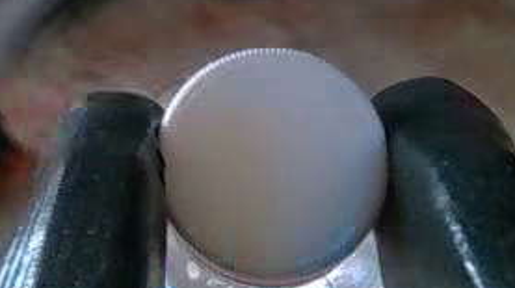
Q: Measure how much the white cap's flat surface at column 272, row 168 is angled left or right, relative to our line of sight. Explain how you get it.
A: Normal (right, down, forward): [-0.01, -0.28, -0.96]
Result: Right by 1 degree.
